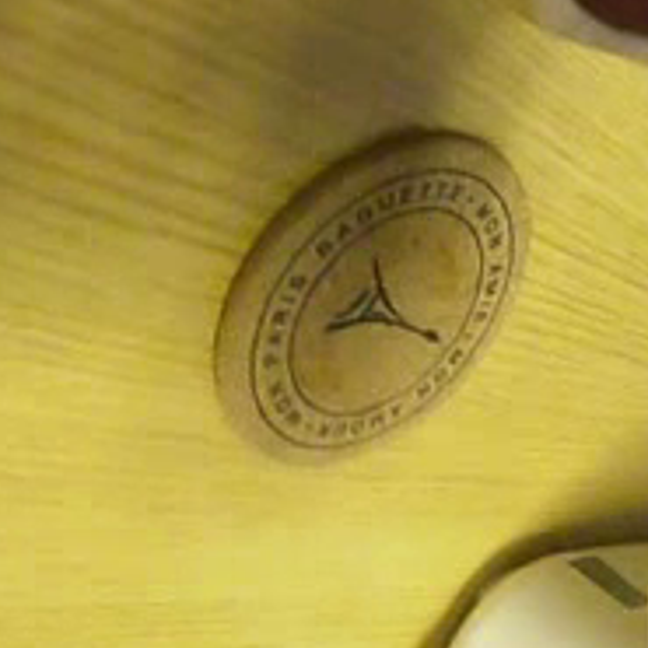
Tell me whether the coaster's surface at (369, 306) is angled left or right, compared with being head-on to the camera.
Right.
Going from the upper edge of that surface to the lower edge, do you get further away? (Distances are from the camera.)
Yep.
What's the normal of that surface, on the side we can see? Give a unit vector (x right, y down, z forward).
(0.64, 0.40, -0.66)
